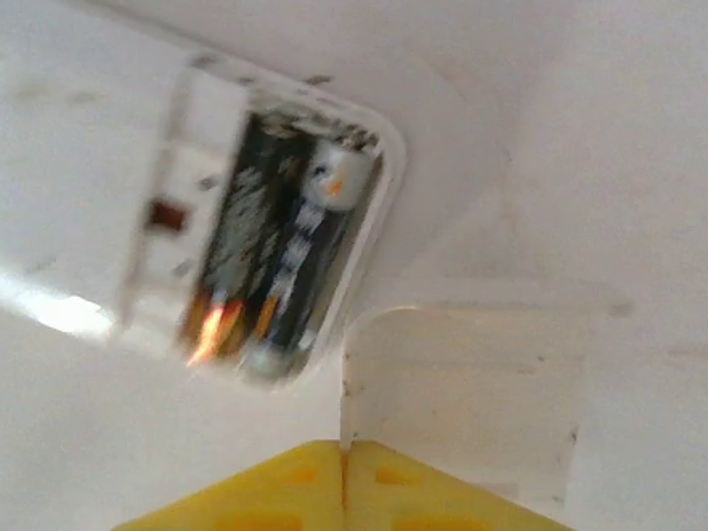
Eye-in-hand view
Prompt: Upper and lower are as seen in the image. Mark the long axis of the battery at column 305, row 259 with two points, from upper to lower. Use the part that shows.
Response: column 347, row 144 and column 262, row 375

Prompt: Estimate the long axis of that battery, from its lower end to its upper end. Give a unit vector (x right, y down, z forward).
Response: (0.35, -0.88, -0.31)

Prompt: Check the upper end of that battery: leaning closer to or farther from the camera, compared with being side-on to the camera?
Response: Closer.

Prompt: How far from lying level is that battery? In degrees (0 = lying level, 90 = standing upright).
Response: 2°.

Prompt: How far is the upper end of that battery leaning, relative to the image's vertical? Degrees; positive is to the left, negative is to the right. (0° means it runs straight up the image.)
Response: -20

